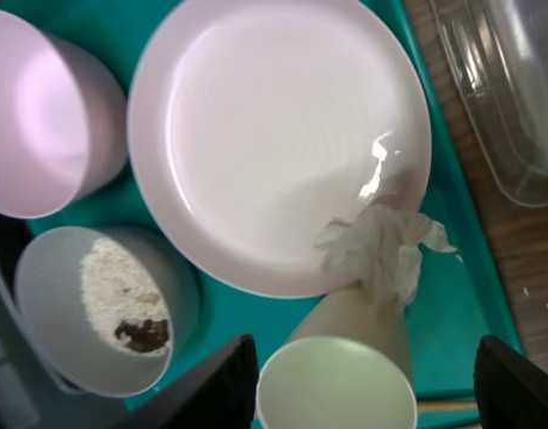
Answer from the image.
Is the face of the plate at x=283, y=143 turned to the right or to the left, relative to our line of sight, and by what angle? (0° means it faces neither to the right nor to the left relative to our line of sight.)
23° to the left.
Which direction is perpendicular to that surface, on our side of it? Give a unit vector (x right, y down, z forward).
[-0.41, 0.24, -0.88]
